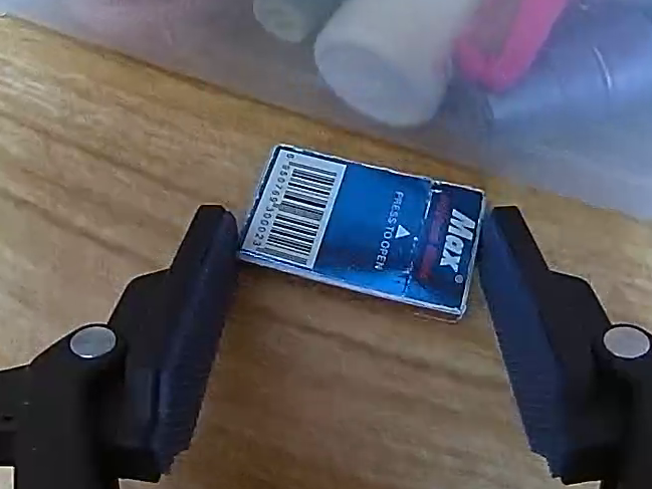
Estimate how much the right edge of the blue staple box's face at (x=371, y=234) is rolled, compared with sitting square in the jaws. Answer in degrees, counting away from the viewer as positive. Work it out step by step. Normal (right, down, forward): (-0.06, -0.30, -0.95)
Line between the fingertips: (1.00, 0.01, -0.04)
Result: -2
